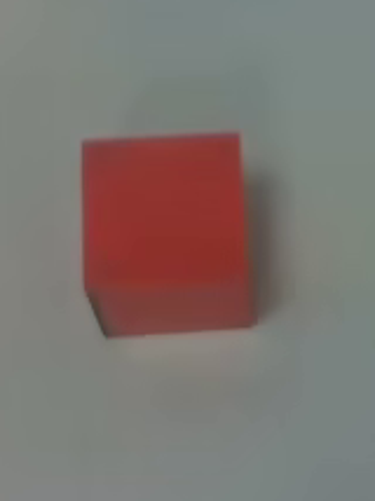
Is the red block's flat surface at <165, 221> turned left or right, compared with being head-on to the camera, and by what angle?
left by 7°
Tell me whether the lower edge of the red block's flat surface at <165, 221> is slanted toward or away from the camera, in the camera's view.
toward the camera
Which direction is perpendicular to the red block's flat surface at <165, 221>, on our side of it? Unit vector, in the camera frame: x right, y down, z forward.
[-0.10, -0.34, -0.94]
